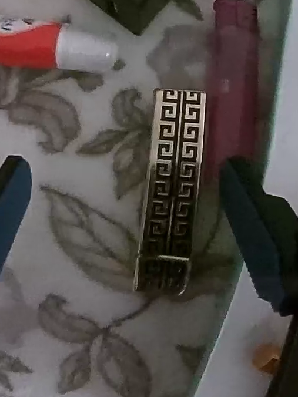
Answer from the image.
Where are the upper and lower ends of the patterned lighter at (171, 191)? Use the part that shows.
(180, 89) and (158, 292)
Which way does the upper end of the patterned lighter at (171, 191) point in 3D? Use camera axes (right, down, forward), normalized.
x=0.11, y=-0.99, z=-0.03
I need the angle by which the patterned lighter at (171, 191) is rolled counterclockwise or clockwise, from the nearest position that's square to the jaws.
8° clockwise
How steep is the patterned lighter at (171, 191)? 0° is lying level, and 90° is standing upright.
1°
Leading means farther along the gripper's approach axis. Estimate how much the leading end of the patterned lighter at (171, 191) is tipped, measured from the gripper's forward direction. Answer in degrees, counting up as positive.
56
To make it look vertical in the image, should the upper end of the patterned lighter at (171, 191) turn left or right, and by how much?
turn it 6° left
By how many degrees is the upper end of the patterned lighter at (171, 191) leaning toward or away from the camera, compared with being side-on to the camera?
0°
